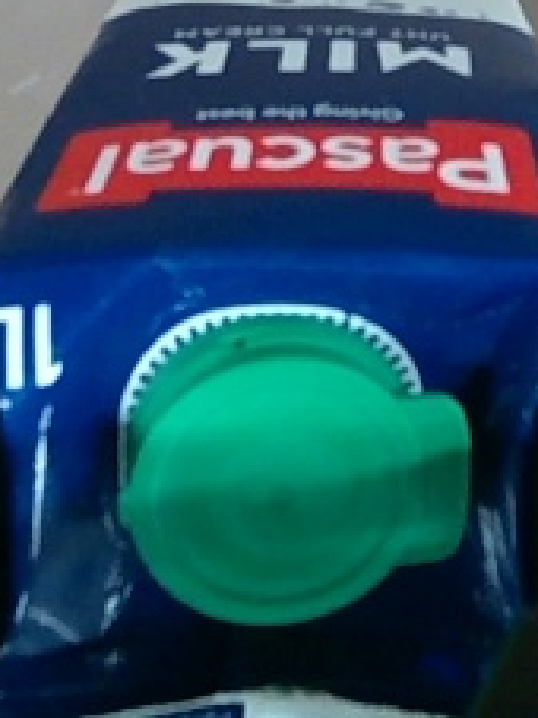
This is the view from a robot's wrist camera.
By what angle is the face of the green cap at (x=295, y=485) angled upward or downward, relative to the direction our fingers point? 3° up
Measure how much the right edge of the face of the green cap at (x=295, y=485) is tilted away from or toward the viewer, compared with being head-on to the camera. 3° away
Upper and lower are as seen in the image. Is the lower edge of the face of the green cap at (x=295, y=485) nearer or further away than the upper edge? further away
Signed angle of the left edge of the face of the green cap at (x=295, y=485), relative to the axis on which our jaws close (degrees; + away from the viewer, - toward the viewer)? -6
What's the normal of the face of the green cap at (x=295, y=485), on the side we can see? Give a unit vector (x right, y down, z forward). x=0.02, y=0.33, z=-0.94
